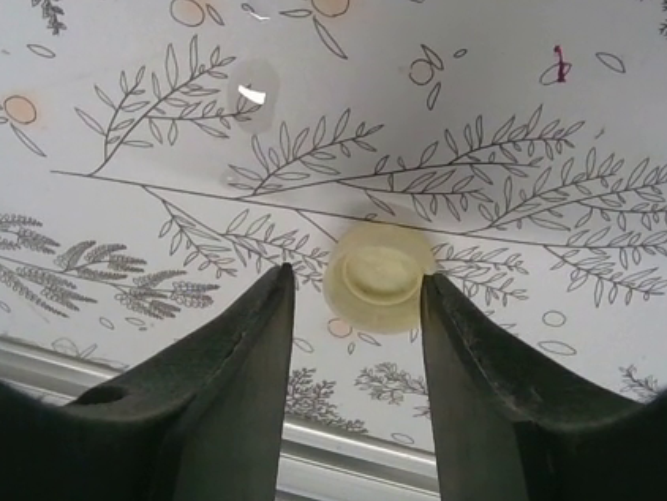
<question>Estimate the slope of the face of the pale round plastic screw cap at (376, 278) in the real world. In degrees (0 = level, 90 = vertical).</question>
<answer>7°</answer>
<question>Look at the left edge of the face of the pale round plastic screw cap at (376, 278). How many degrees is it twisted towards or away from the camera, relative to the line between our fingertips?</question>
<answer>away from the camera by 9°</answer>
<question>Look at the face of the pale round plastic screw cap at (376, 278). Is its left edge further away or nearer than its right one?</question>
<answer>further away</answer>
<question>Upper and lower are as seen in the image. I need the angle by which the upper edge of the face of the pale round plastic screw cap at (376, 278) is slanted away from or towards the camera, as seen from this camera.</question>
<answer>towards the camera by 31°</answer>
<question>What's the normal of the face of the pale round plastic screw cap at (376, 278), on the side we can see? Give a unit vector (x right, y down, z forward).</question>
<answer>x=-0.19, y=0.47, z=-0.86</answer>
